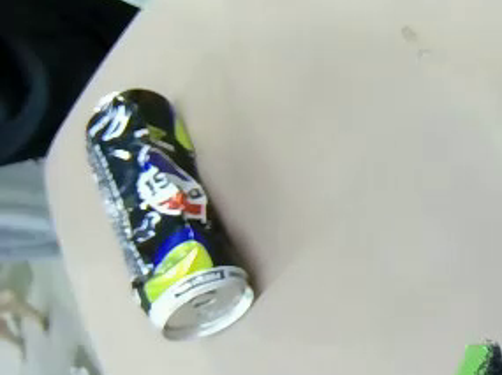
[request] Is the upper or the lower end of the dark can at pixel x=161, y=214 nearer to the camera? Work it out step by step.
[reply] Ends: upper x=116, y=91; lower x=216, y=334
Axis, lower to upper (right, down, forward): (-0.41, -0.79, 0.45)
Result: The lower end
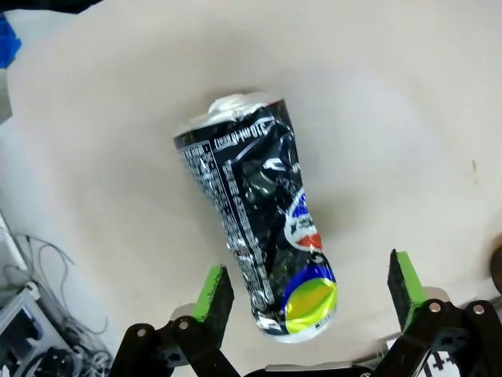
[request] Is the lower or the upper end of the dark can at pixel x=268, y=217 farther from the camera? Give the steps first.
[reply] Ends: lower x=309, y=338; upper x=226, y=95
Axis, upper to lower (right, down, forward): (0.32, 0.89, 0.32)
Result: The lower end
